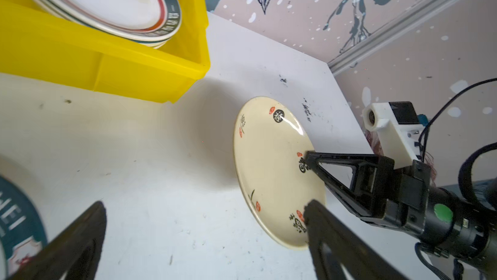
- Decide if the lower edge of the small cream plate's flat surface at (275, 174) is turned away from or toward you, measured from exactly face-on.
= toward
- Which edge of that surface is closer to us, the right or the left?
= left
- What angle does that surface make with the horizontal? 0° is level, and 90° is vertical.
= 6 degrees
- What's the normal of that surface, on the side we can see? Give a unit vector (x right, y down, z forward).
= [0.72, -0.27, -0.64]
